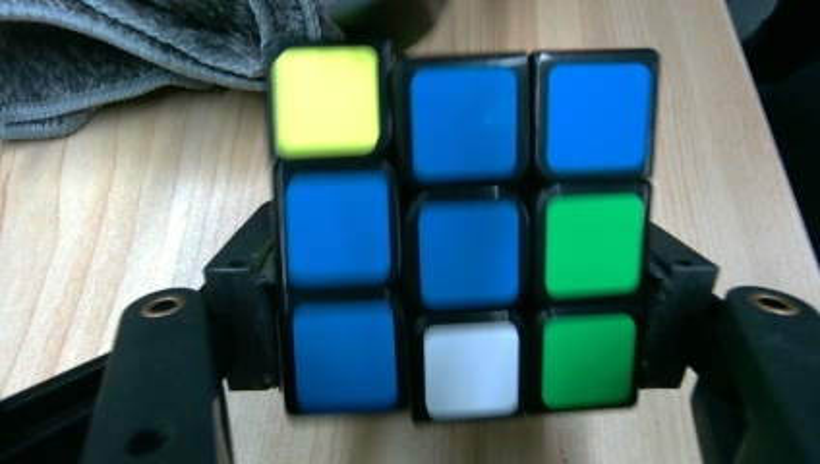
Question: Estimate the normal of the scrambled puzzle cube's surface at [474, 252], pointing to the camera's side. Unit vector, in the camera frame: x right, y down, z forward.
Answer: [0.04, 0.19, -0.98]

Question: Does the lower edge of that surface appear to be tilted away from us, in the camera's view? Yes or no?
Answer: Yes

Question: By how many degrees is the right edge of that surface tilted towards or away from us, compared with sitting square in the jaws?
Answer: Away from us by 2 degrees

